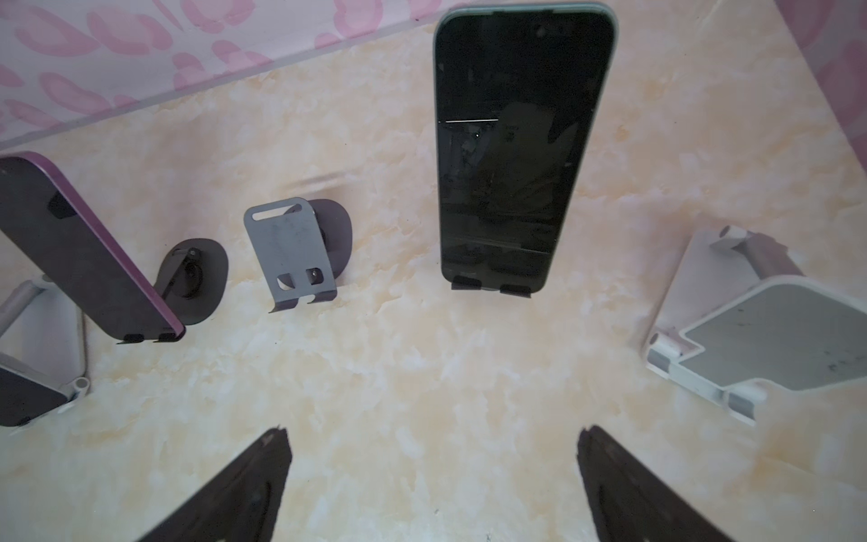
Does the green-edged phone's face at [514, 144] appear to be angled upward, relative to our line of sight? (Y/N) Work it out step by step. Normal (right, down, forward): [-0.19, 0.70, -0.69]
Result: N
